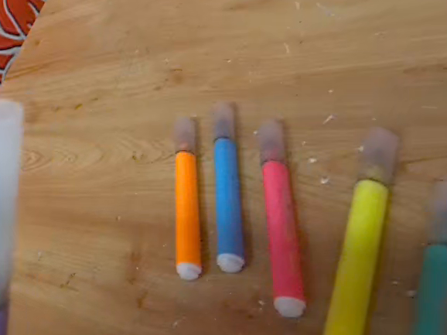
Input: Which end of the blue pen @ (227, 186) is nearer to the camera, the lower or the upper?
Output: Lower.
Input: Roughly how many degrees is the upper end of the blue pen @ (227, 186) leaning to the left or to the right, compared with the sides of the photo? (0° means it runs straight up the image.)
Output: Left by 3°.
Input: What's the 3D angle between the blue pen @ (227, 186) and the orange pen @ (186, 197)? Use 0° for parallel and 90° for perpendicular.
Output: 2°.
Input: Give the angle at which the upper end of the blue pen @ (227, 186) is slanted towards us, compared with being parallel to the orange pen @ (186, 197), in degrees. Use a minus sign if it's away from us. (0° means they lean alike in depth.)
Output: 1
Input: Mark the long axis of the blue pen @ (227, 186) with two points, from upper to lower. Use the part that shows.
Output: (222, 102) and (231, 272)
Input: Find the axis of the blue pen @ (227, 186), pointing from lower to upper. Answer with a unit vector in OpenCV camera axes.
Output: x=-0.03, y=-0.77, z=0.63
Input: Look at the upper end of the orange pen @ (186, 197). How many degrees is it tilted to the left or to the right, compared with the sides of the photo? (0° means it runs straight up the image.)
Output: Left by 1°.
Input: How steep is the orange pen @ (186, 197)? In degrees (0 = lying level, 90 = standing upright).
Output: 2°.
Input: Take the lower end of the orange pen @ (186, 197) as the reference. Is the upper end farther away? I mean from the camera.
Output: Yes.
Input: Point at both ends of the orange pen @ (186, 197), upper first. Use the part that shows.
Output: (184, 117) and (188, 279)
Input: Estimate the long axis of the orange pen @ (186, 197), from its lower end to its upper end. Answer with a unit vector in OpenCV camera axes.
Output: x=-0.05, y=-0.76, z=0.65
